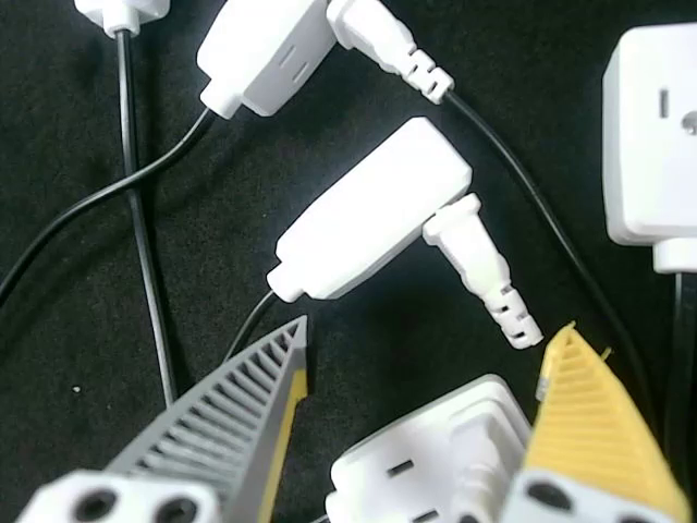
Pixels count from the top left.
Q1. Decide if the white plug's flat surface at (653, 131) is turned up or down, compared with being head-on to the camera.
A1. up

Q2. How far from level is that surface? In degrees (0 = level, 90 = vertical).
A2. 4 deg

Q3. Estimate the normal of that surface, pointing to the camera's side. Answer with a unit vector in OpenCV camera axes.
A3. x=-0.32, y=-0.11, z=-0.94

